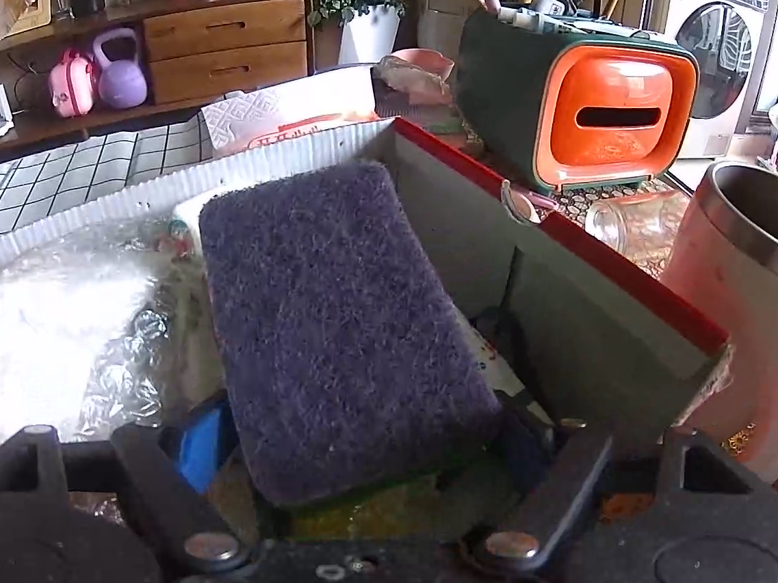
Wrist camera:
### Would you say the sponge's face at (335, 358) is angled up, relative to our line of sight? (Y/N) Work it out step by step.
Normal (right, down, forward): x=-0.07, y=-0.61, z=-0.79
Result: Y

